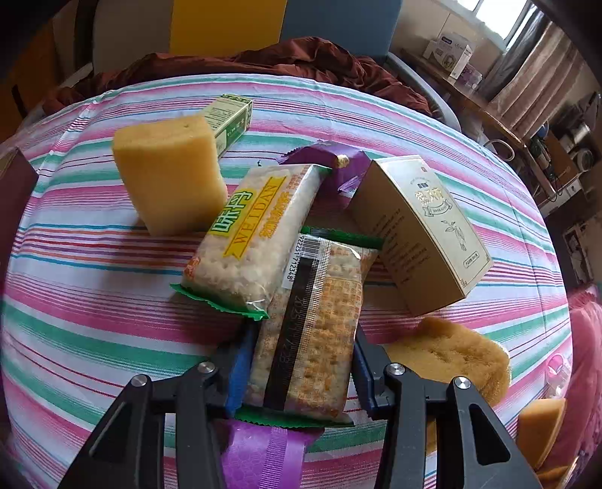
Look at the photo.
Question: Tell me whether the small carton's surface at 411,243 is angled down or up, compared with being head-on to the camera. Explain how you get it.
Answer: Normal (right, down, forward): [-0.85, 0.33, -0.40]
Result: Down

